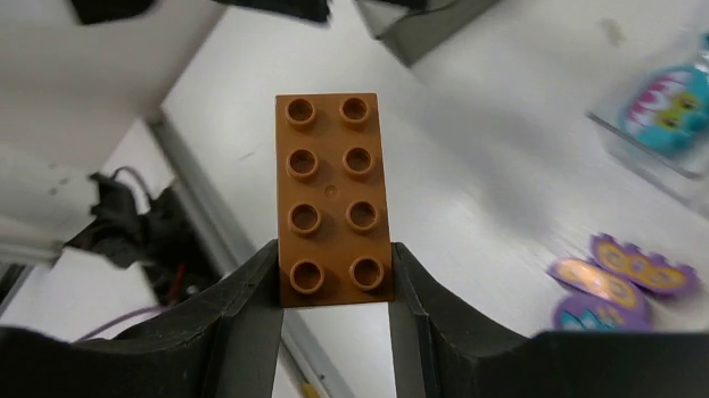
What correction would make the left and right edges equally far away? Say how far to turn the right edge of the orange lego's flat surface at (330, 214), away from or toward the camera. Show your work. Normal (right, down, forward): [0.05, -0.28, -0.96]
Result: 0°
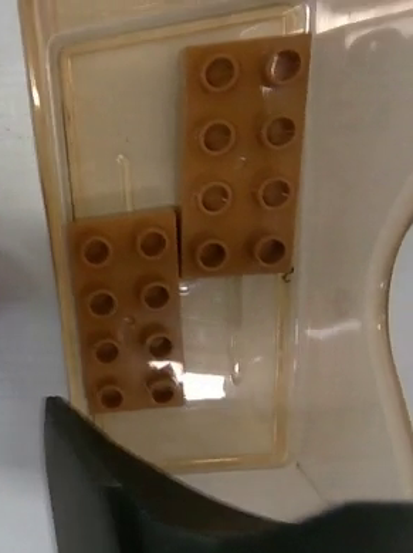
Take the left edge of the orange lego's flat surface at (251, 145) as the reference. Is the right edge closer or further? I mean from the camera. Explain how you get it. Normal (right, down, forward): [0.20, 0.25, -0.95]
Result: further
